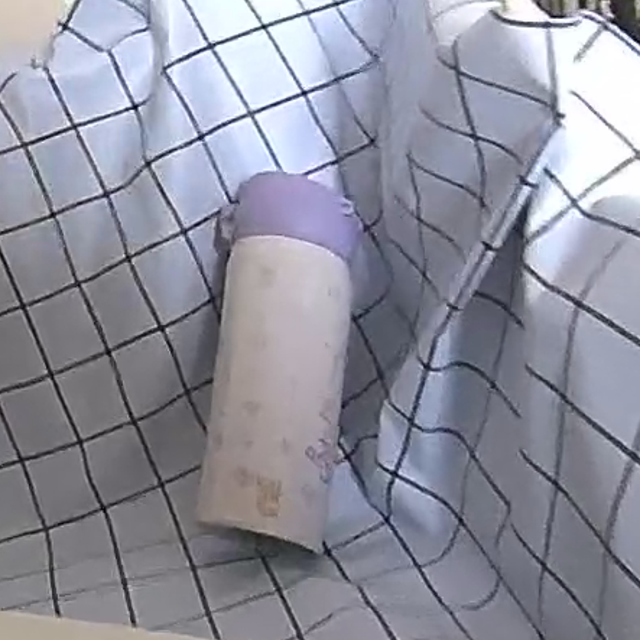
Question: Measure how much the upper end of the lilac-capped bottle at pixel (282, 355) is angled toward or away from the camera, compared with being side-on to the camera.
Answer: 20° away

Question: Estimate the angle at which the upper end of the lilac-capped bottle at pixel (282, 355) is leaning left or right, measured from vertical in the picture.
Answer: 4° right

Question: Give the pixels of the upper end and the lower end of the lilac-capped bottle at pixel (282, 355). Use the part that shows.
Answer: (290, 174) and (264, 538)

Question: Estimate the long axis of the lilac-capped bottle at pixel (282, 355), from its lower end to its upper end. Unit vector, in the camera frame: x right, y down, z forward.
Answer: x=0.11, y=-0.93, z=0.36

